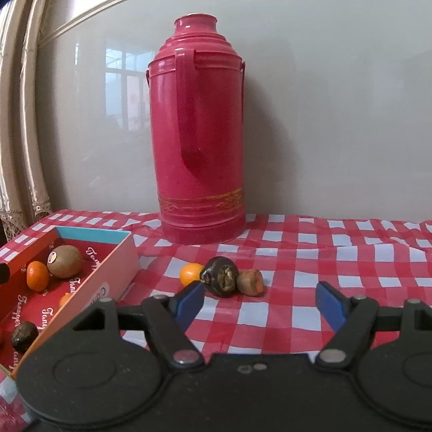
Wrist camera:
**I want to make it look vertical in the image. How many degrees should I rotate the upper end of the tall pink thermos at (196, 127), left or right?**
0°.

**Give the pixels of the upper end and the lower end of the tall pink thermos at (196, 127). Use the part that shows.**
(201, 13) and (202, 244)

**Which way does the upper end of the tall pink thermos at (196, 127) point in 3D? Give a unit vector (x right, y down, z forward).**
x=-0.04, y=-0.91, z=-0.41

